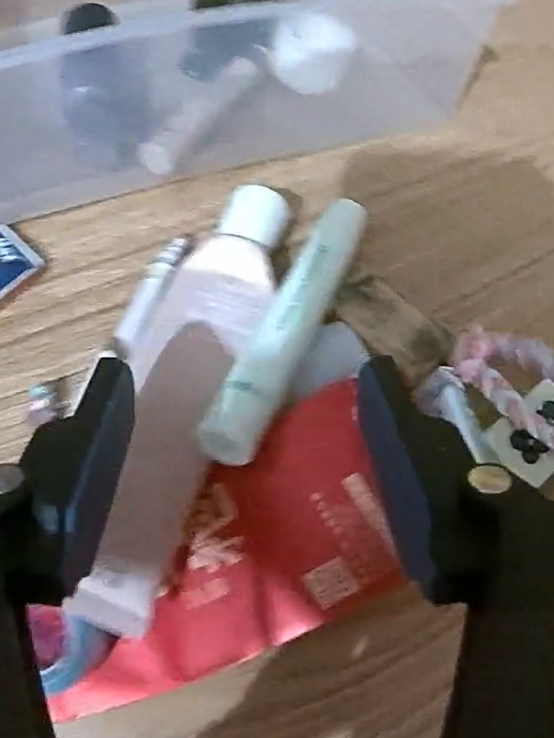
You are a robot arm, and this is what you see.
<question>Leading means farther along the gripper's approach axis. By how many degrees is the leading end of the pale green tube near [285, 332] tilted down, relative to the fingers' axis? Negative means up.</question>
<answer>-22</answer>
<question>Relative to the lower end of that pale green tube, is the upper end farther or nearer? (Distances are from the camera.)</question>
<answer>Farther</answer>
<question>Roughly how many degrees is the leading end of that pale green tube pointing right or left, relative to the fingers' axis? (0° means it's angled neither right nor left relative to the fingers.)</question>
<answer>Right by 26 degrees</answer>
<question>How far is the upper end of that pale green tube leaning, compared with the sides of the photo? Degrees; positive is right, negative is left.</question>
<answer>28</answer>
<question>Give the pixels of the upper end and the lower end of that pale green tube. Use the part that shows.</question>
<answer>[352, 200] and [216, 460]</answer>
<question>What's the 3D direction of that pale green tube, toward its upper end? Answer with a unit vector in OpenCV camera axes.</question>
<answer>(0.36, -0.72, 0.59)</answer>
